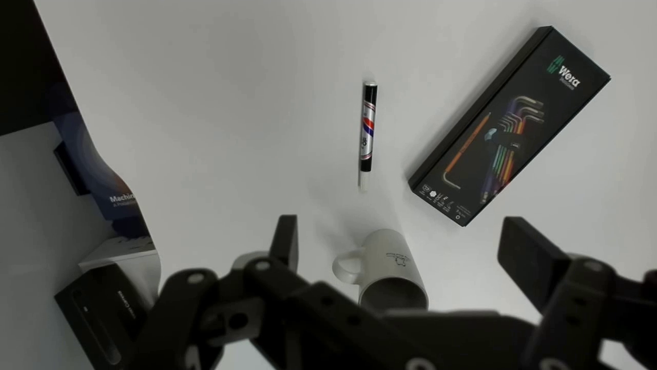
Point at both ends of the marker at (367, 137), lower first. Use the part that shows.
(363, 191) and (370, 81)
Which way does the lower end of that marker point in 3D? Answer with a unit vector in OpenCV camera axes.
(-0.02, 0.92, 0.40)
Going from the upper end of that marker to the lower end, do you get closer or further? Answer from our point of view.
Further.
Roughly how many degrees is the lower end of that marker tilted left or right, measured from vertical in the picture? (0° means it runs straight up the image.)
4 deg left.
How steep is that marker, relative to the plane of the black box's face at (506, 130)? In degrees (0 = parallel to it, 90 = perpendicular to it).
2 deg.
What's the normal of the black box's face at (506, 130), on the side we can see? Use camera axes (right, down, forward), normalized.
(-0.07, 0.37, -0.93)
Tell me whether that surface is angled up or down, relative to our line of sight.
Down.
